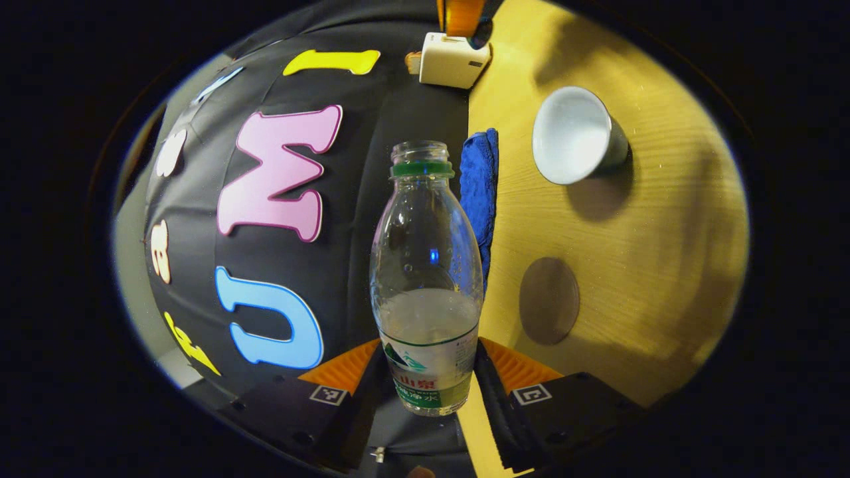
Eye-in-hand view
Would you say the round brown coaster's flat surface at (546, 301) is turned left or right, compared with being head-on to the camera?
left
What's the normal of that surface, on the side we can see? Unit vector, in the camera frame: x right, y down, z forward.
x=-0.99, y=-0.08, z=-0.11
